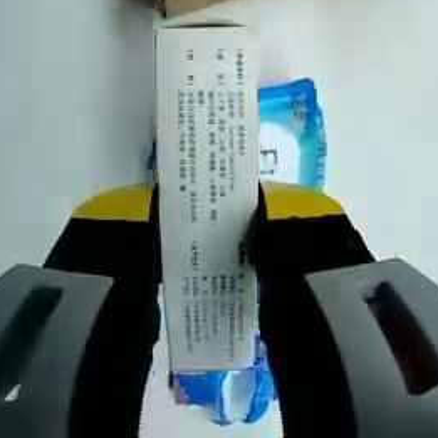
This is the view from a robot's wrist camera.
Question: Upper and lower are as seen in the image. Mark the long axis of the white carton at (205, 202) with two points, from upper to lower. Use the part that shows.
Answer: (203, 27) and (209, 372)

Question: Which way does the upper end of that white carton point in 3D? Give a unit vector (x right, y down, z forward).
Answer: (-0.01, -0.94, -0.33)

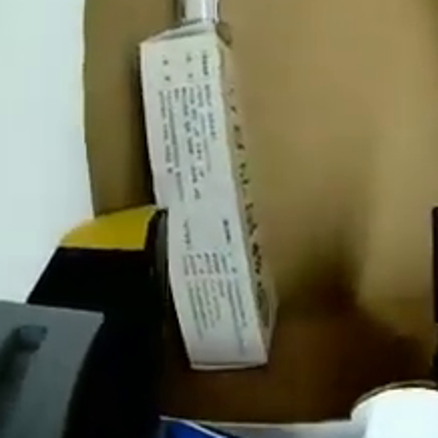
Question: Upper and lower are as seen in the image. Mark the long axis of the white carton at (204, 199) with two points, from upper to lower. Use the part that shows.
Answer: (184, 26) and (237, 368)

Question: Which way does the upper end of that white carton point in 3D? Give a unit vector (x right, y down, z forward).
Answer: (-0.14, -0.98, -0.14)

